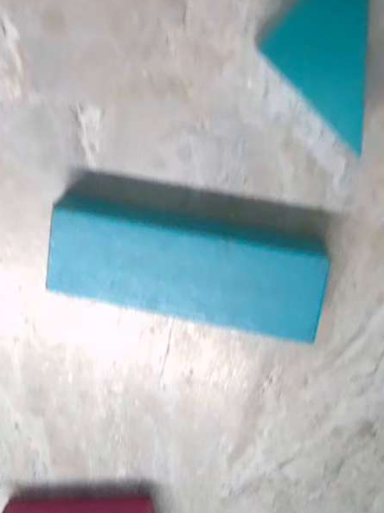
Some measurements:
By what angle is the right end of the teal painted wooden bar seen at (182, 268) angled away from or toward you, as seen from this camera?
0 deg
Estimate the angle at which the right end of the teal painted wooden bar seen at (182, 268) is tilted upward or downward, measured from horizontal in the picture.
12 deg down
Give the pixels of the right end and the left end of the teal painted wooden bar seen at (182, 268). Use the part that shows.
(325, 298) and (48, 241)
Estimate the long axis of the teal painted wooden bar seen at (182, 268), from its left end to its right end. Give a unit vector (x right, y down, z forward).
(0.98, 0.18, 0.01)
